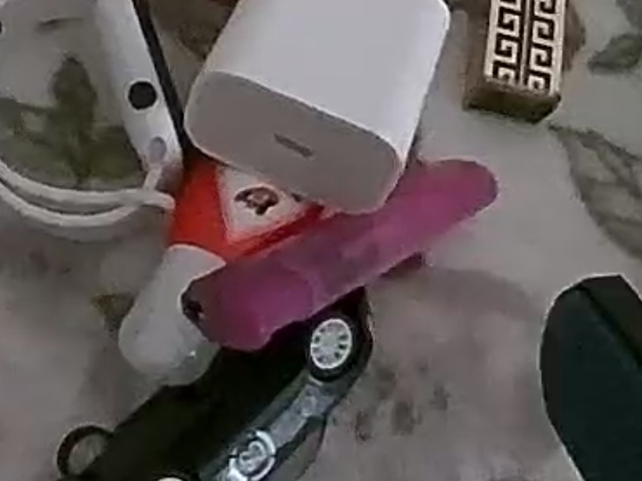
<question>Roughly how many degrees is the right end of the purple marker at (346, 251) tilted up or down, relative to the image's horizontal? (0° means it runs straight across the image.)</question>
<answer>30 degrees up</answer>
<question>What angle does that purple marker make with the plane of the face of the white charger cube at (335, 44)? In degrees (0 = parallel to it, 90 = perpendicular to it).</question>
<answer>16 degrees</answer>
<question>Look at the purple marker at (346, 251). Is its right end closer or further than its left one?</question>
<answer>further</answer>
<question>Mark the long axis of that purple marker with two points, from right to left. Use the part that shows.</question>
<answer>(488, 166) and (200, 332)</answer>
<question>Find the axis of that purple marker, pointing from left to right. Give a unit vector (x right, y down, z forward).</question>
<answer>[0.67, -0.36, 0.65]</answer>
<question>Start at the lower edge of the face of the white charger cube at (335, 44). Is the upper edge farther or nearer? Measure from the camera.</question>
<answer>farther</answer>
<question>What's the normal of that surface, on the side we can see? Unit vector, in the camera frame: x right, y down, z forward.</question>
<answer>[0.24, -0.39, -0.89]</answer>
